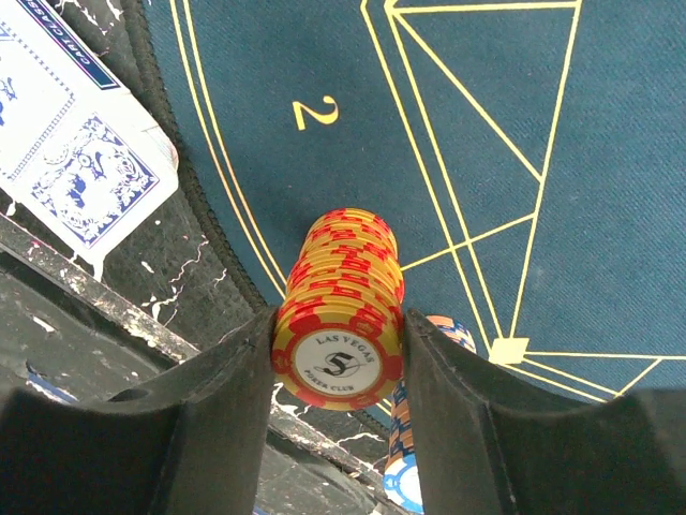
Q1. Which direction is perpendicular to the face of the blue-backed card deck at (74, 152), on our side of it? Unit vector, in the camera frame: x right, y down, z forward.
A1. [-0.12, 0.48, -0.87]

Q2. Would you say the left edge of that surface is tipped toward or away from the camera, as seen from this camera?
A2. Away from the camera.

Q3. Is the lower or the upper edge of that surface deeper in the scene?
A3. The lower edge.

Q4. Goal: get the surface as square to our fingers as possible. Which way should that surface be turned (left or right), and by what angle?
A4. Turn it 7 degrees right.

